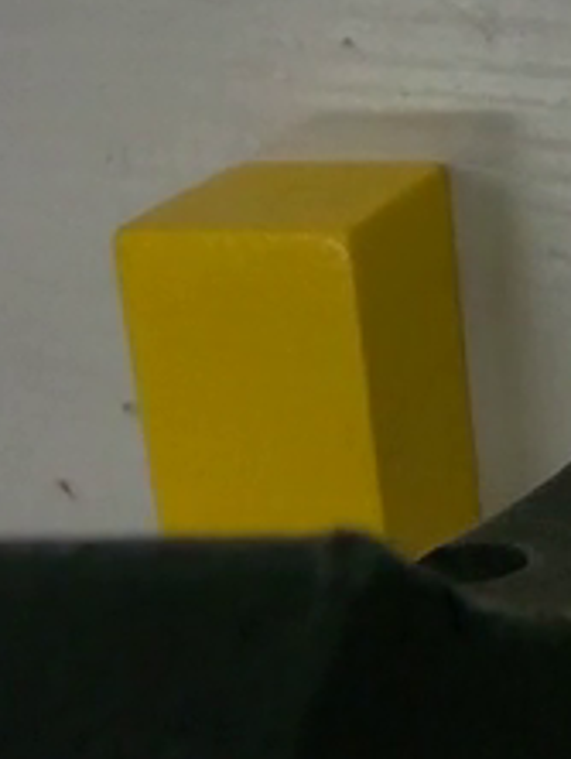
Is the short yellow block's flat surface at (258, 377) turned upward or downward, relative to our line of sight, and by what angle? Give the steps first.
Normal (right, down, forward): x=-0.42, y=0.40, z=-0.81
Result: down by 26 degrees
